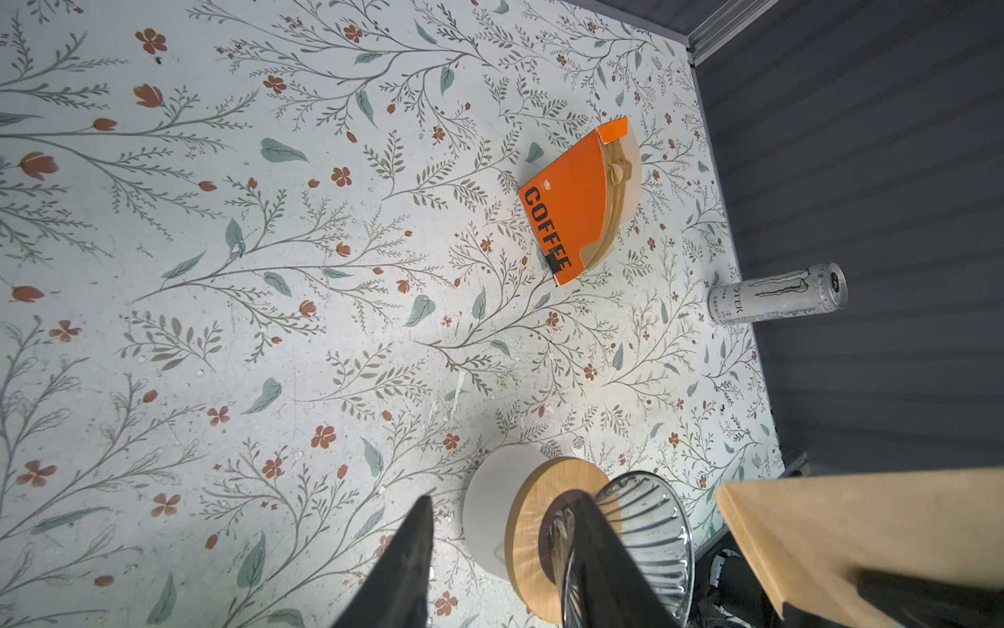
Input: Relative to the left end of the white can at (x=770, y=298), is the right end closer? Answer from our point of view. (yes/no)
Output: yes
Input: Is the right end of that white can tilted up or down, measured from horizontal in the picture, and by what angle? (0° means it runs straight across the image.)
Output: 11 degrees up
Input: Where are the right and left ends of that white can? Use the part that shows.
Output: (x=846, y=284) and (x=708, y=310)
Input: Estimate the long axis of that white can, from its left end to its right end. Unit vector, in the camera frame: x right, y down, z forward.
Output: (0.49, -0.16, -0.86)
